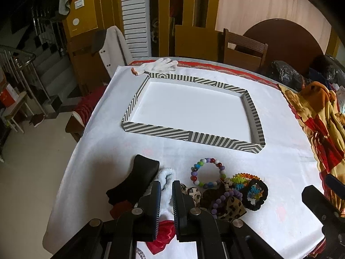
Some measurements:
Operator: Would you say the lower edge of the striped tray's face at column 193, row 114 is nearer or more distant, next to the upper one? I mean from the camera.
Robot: Nearer
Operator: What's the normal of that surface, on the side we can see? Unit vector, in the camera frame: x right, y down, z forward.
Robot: (0.04, -0.62, -0.78)
